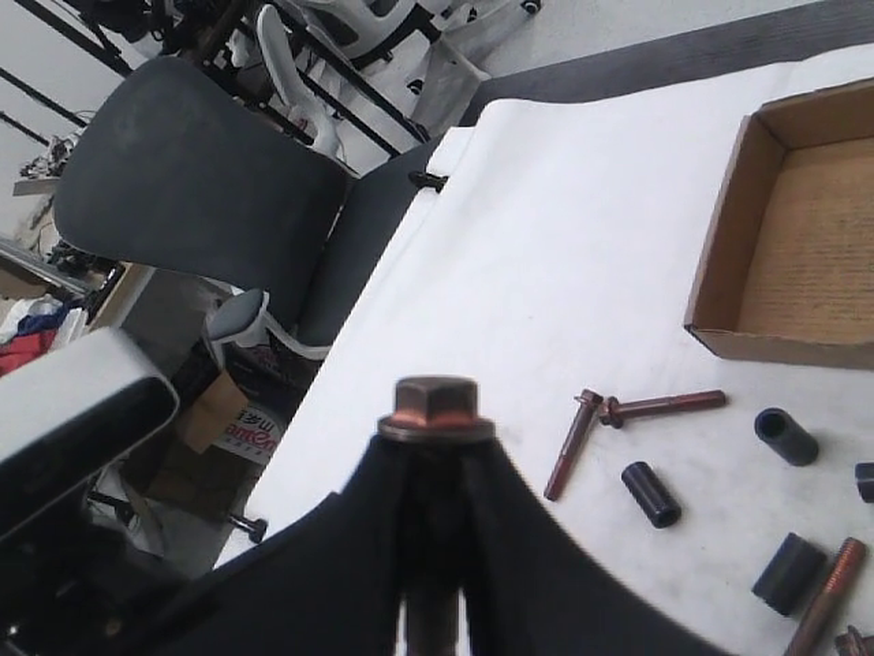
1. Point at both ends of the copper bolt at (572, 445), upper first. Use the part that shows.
(594, 392) and (550, 500)
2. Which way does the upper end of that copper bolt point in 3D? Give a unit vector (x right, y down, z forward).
[0.40, -0.91, 0.07]
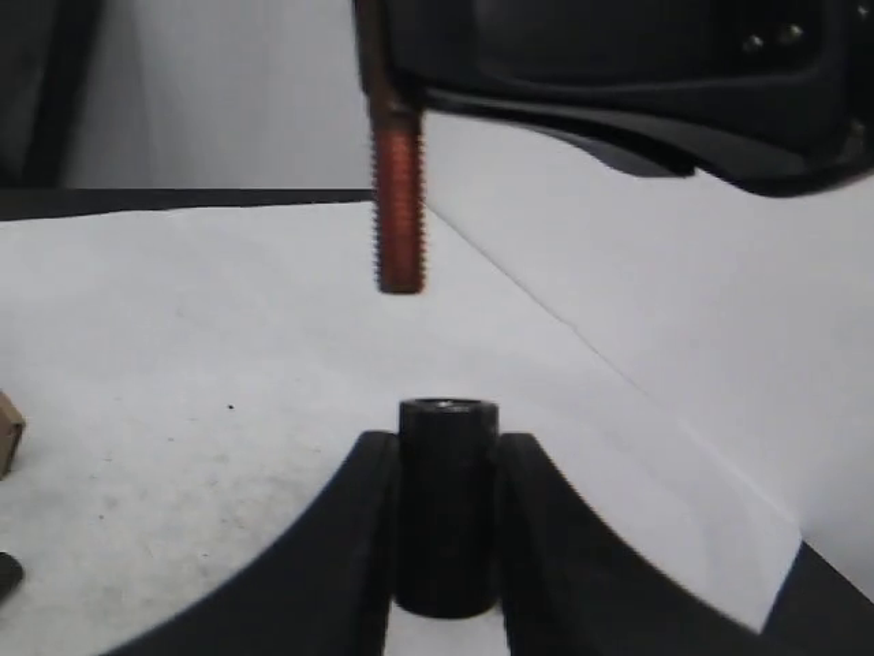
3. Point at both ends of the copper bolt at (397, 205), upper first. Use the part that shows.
(393, 112) and (402, 294)
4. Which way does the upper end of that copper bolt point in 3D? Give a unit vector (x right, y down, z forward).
[-0.04, -0.99, -0.16]
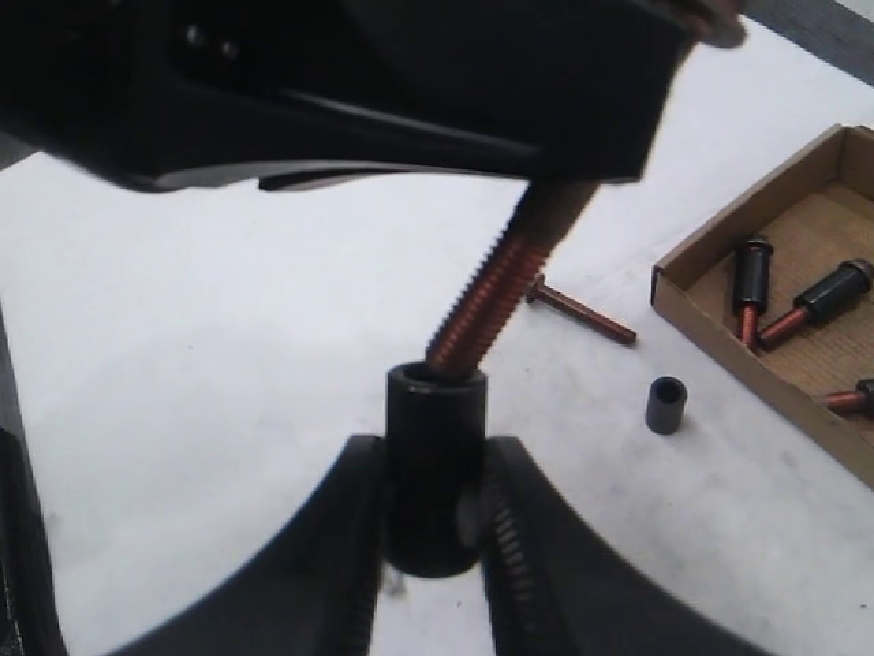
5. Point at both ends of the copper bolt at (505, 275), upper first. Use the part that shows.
(572, 167) and (441, 378)
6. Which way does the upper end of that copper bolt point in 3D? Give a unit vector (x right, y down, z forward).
[0.49, -0.81, -0.32]
